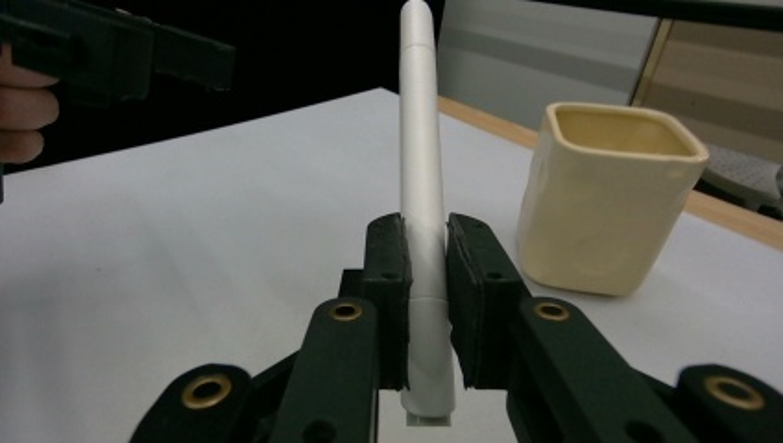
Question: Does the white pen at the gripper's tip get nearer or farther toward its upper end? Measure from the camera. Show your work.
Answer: Ends: upper (x=412, y=0); lower (x=435, y=423)
Axis, lower to upper (right, down, forward): (-0.01, -0.90, 0.43)
Result: Farther.

